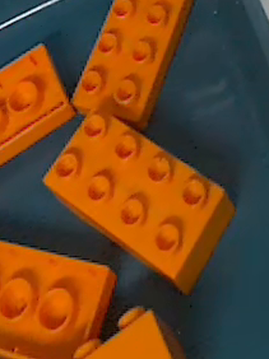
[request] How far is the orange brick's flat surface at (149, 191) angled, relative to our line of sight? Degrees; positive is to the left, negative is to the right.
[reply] 18
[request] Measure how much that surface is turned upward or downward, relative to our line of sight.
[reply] 21 deg upward
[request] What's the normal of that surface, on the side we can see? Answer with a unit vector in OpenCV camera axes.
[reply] [-0.30, -0.36, -0.88]
